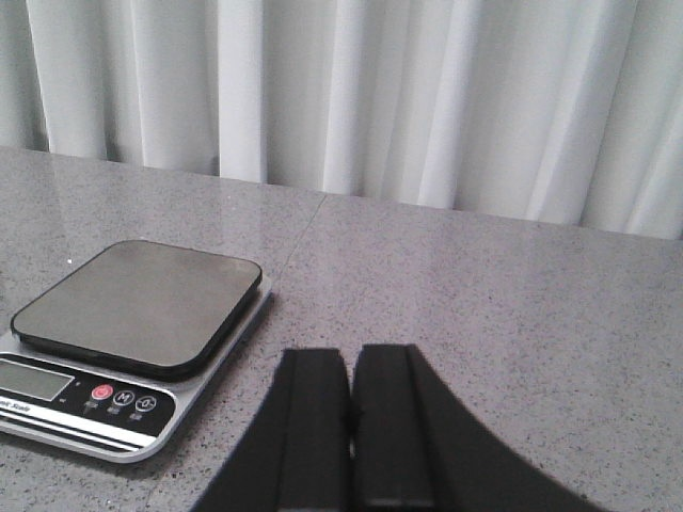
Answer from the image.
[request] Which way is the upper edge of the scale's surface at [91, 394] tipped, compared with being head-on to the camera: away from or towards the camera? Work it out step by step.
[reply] Normal (right, down, forward): (0.07, -0.82, -0.57)
Result: away from the camera
